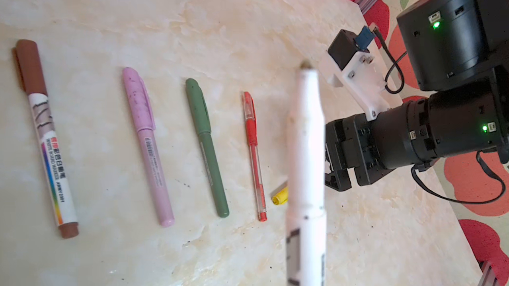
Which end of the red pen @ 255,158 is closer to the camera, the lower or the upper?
Lower.
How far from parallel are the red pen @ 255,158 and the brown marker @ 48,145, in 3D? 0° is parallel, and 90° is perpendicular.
14°.
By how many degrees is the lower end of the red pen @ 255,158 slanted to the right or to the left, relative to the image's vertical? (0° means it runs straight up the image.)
7° right.
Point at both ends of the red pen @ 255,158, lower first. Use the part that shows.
263,221 and 246,91
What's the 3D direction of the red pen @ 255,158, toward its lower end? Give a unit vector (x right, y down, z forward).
x=0.11, y=0.88, z=-0.46
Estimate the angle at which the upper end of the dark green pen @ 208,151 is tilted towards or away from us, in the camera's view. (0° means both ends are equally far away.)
23° away.
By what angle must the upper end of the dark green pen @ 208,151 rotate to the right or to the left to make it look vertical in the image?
Turn it 14° right.
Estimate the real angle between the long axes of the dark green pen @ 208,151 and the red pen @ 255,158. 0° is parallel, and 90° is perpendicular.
9°.
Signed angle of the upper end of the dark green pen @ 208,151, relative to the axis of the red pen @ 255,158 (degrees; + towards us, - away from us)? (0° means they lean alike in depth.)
4
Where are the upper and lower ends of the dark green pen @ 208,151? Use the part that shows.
190,78 and 224,217
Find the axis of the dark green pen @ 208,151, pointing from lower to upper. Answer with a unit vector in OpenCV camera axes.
x=-0.25, y=-0.90, z=0.37
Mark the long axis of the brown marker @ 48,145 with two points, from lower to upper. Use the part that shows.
71,237 and 22,39
